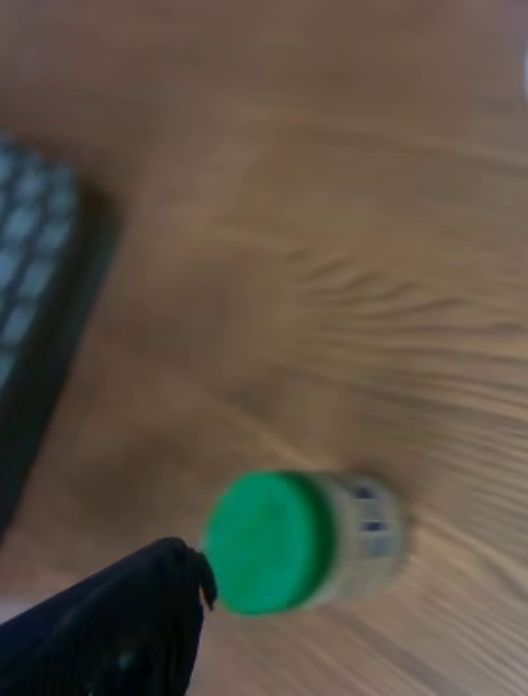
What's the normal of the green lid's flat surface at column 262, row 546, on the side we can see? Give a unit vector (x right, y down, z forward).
(-0.69, -0.21, -0.69)
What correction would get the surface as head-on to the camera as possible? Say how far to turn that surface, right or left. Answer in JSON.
{"turn": "right", "degrees": 44}
